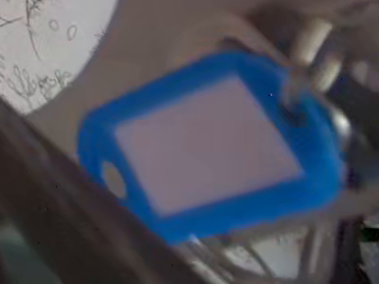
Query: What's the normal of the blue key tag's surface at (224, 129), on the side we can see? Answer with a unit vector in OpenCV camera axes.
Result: (-0.65, 0.02, -0.76)
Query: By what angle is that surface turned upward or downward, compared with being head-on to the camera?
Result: 1 deg downward.
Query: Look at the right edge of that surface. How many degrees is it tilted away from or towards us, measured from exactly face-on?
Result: 39 deg towards us.
